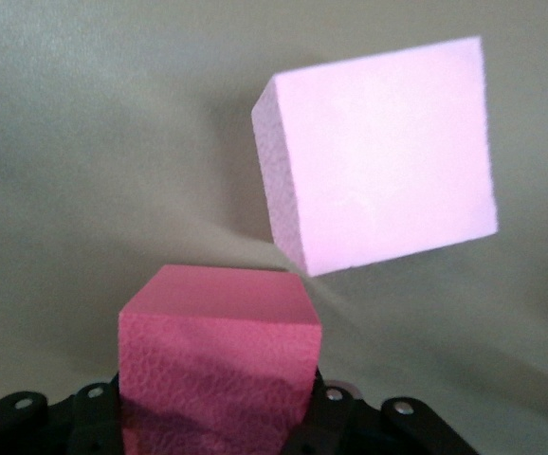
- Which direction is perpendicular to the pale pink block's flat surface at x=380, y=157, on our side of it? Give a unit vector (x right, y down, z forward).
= (0.14, 0.10, -0.98)
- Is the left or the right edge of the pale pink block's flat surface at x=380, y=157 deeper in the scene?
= Right
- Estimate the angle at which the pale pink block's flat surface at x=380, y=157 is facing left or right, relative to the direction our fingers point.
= Right by 4°
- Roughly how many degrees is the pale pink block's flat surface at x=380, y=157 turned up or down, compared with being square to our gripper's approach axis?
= Down by 1°
